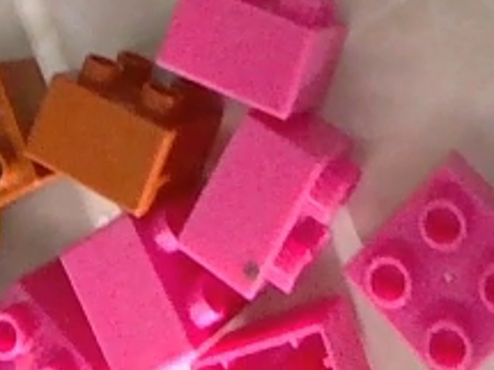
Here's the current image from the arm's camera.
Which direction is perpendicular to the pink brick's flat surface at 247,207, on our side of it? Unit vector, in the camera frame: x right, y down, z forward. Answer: (-0.31, 0.17, -0.94)
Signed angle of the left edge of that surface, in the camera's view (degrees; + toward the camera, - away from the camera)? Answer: -18
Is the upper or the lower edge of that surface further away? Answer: The lower edge
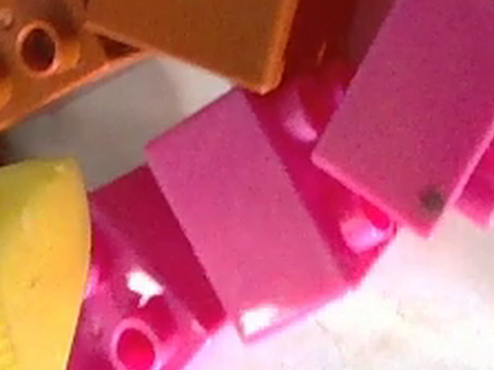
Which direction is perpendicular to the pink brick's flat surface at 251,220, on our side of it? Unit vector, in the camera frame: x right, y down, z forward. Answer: (-0.42, 0.28, -0.86)
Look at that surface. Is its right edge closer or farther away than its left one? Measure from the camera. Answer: Closer
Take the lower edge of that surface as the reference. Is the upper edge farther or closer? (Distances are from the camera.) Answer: Closer
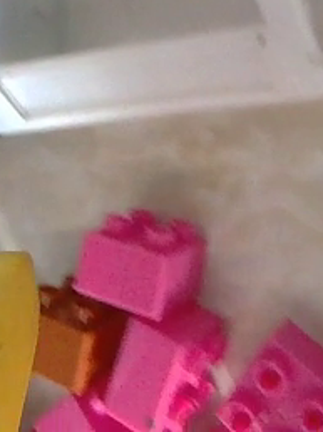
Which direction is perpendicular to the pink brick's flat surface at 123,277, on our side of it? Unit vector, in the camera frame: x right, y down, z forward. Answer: (-0.46, 0.09, -0.88)
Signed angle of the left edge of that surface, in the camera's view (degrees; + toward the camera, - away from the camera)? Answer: -31
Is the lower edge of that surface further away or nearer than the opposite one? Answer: Further away
